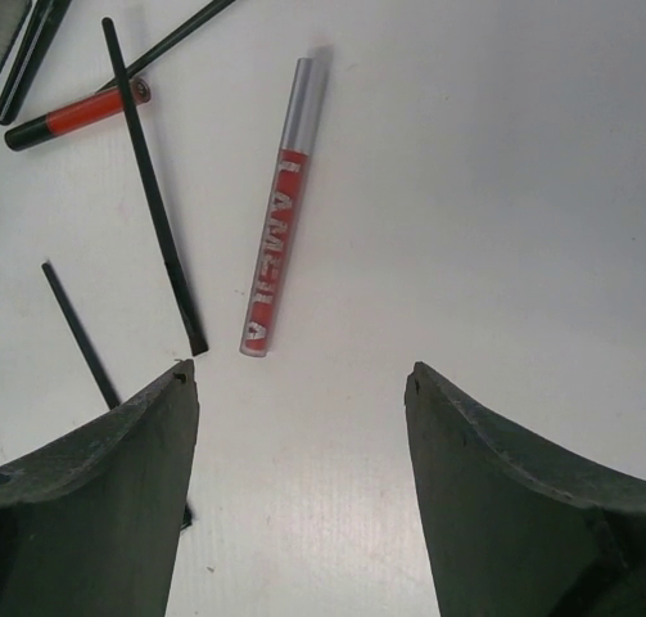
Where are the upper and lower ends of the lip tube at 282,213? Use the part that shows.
313,59 and 252,356
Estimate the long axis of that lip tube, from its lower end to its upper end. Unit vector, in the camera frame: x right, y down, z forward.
[0.21, -0.97, -0.13]
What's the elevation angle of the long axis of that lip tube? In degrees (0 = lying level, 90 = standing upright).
0 degrees
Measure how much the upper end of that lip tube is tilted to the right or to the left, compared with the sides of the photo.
right by 12 degrees
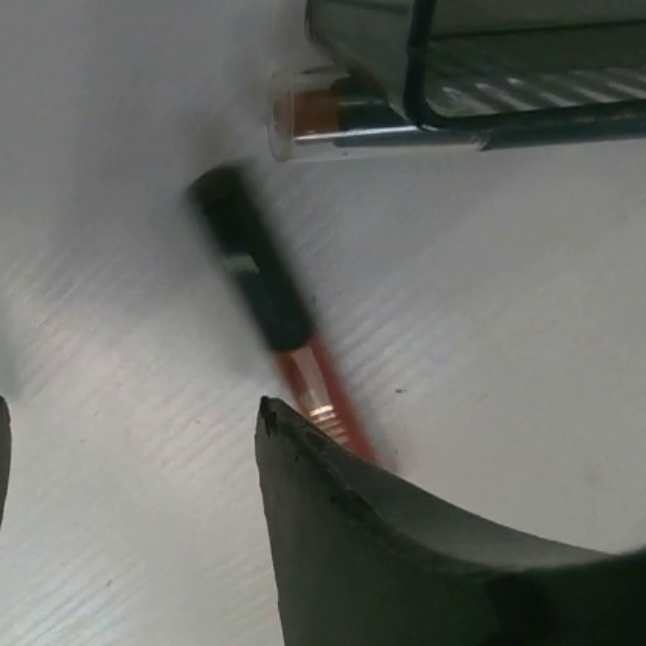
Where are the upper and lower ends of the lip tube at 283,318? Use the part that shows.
208,171 and 360,469
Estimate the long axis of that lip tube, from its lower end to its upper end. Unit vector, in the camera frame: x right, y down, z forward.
[-0.34, -0.74, -0.59]
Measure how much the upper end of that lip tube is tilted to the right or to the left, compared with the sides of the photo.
left by 27 degrees
